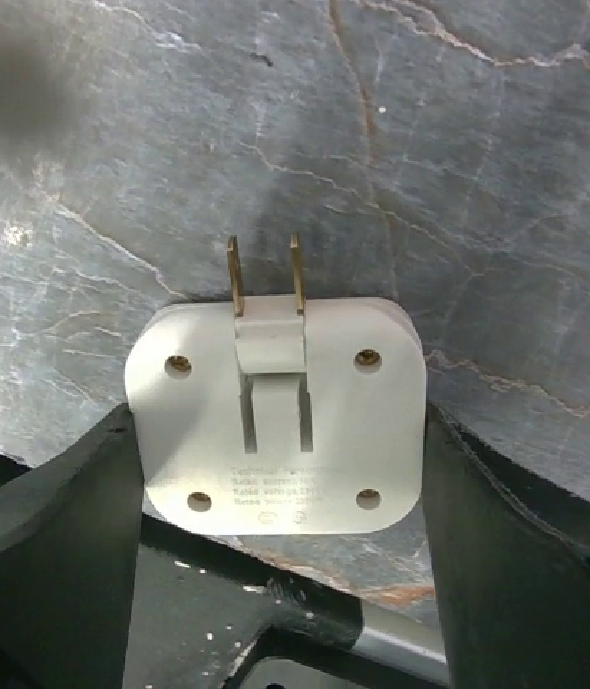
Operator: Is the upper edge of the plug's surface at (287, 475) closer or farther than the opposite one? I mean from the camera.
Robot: Closer
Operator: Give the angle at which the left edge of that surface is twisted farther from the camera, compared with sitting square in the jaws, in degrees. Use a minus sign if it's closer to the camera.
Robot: 2
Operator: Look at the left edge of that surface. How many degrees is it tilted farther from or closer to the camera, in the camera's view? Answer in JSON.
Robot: {"direction": "farther", "degrees": 3}
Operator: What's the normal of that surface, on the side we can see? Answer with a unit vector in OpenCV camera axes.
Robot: [-0.03, 0.42, -0.91]
